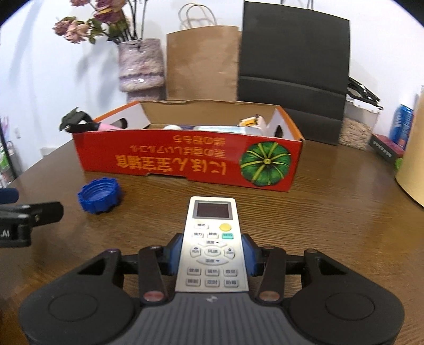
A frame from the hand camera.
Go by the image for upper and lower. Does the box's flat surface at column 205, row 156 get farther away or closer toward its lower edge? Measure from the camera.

farther away

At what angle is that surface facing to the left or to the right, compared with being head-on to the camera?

to the left by 13 degrees

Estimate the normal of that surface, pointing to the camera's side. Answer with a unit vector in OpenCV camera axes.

(-0.18, 0.54, -0.82)

